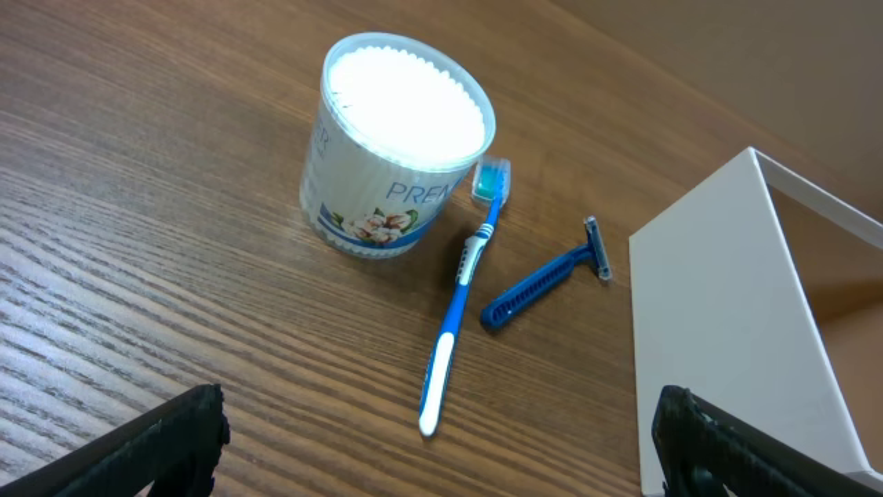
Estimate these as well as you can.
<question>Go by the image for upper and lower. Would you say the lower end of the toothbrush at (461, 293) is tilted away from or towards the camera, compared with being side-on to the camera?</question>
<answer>towards the camera</answer>
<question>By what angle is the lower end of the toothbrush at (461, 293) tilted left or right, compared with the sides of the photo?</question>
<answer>17° left</answer>
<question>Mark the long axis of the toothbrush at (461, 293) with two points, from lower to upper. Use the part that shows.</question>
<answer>(419, 434) and (502, 158)</answer>
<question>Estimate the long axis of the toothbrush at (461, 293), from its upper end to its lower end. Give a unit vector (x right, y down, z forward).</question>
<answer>(-0.27, 0.73, -0.62)</answer>
